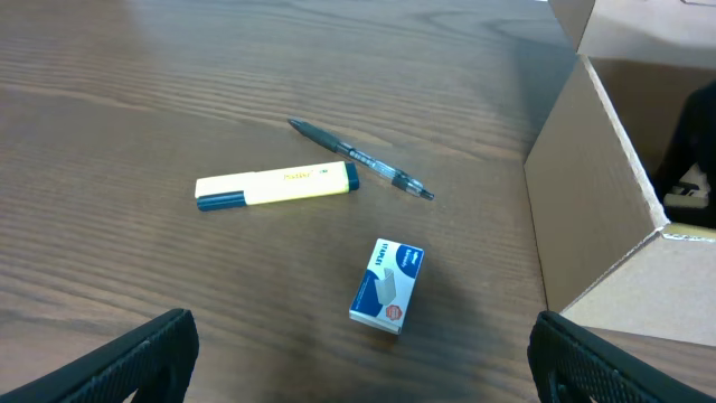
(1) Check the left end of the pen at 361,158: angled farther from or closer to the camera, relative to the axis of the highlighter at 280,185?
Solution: Farther.
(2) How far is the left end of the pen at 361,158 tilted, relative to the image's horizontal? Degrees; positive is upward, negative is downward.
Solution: 28
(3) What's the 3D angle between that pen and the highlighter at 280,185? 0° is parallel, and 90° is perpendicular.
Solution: 48°.
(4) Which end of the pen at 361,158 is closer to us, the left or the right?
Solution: Right.
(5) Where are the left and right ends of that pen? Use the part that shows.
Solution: 288,119 and 434,197
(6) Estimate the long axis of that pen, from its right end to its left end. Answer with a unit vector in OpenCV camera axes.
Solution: [-0.80, -0.47, 0.36]
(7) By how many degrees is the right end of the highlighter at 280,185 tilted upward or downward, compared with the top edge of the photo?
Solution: 7° up.
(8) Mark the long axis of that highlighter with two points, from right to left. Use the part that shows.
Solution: 358,175 and 195,196
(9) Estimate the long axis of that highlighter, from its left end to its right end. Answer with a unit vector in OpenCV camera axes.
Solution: [0.98, -0.13, 0.15]
